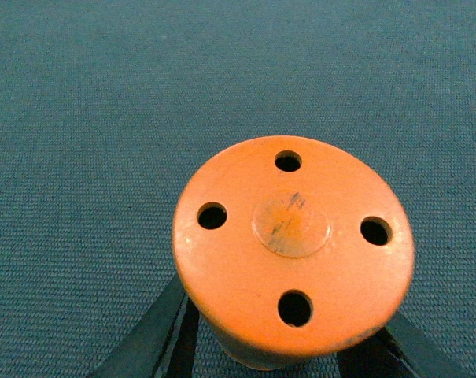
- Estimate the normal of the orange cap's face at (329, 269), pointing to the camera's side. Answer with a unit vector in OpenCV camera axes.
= [0.01, -0.39, -0.92]
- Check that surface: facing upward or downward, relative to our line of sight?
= Up.
